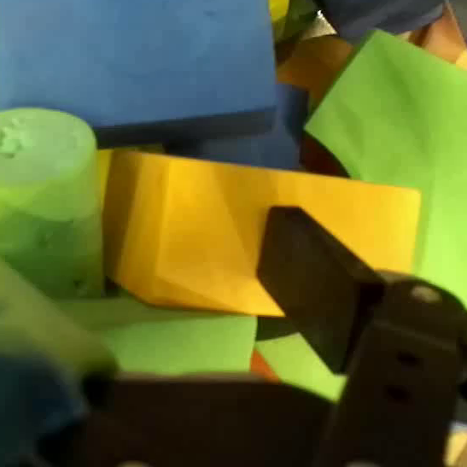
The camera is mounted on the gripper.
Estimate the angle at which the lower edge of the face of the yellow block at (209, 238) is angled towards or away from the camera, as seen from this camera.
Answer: Away from the camera by 3°
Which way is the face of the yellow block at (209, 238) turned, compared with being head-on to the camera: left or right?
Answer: Right
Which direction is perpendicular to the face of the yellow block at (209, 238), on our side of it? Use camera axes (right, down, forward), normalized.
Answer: (0.38, 0.04, -0.92)
